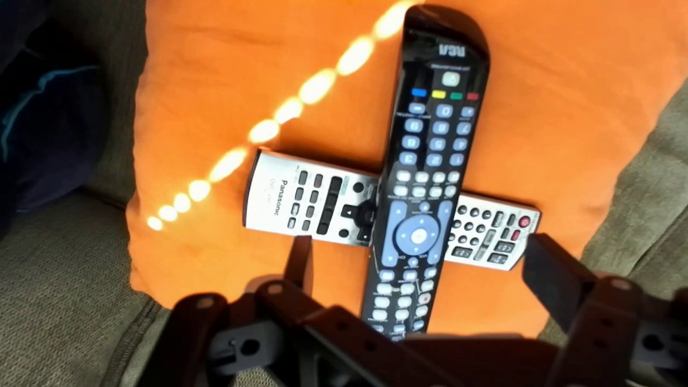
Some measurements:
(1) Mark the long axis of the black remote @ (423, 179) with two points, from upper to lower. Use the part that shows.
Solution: (458, 7) and (391, 339)
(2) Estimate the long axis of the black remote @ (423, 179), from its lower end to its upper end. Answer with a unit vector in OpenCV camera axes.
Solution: [0.13, -0.95, -0.29]
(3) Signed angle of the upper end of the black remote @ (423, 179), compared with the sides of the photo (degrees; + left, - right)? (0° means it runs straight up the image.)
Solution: -12
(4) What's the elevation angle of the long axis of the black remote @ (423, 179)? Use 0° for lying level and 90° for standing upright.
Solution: 9°.
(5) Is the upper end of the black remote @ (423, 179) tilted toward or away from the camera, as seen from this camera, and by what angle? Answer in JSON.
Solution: {"direction": "toward", "degrees": 16}
